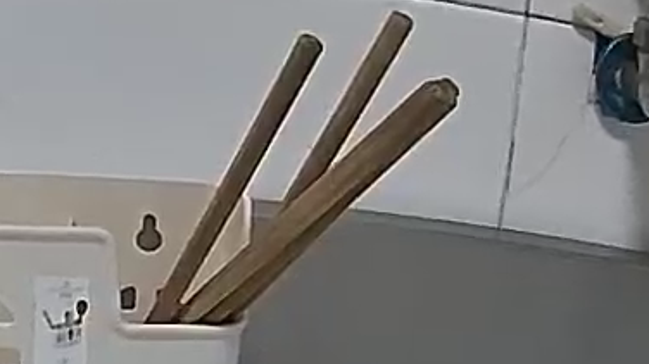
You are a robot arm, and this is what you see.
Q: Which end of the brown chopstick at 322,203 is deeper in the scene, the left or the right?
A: Left.
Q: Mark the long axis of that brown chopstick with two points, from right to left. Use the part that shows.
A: 450,80 and 193,328
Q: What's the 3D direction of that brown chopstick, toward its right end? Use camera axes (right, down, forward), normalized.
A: [0.62, -0.61, -0.50]
